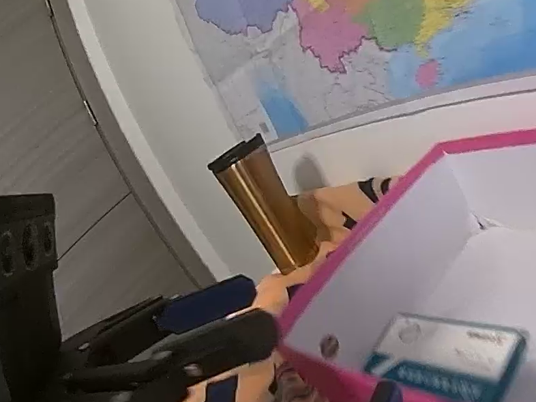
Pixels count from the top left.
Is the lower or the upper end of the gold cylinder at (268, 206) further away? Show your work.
Ends: upper (232, 147); lower (306, 265)
Axis, lower to upper (right, down, forward): (-0.53, -0.80, -0.28)
Result: lower
